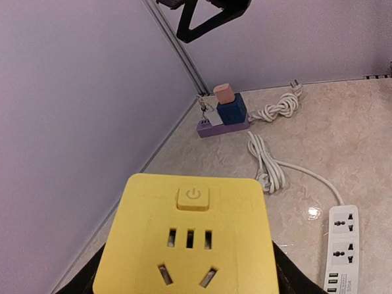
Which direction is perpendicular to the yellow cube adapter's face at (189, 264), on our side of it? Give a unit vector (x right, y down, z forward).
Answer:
[0.03, -0.71, -0.70]
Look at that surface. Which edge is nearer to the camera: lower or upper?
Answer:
Lower.
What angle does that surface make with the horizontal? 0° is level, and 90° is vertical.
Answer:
30°.
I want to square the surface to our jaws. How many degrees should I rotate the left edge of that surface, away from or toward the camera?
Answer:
Turn it away from the camera by 1°.
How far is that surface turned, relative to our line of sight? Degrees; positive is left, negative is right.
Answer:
-1
